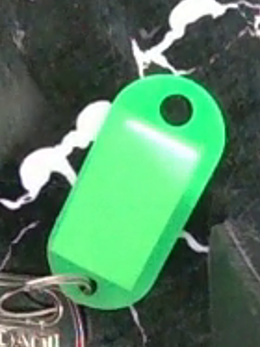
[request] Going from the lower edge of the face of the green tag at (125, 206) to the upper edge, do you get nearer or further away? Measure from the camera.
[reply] Nearer
